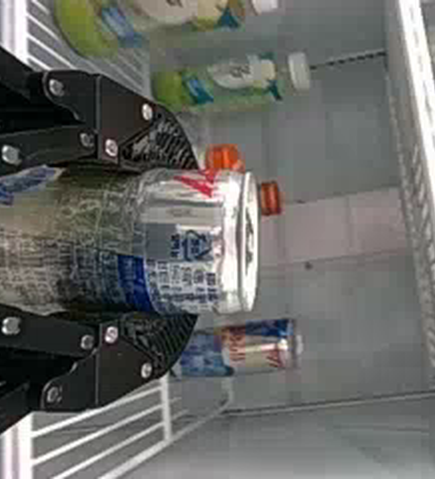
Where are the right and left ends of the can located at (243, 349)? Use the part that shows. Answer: (302, 342) and (180, 356)
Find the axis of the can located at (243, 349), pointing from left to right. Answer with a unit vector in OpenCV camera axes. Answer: x=0.91, y=-0.14, z=-0.39
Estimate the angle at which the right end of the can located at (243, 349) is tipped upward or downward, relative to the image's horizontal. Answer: upward by 7 degrees
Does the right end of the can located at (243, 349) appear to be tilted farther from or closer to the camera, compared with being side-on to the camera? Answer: closer to the camera
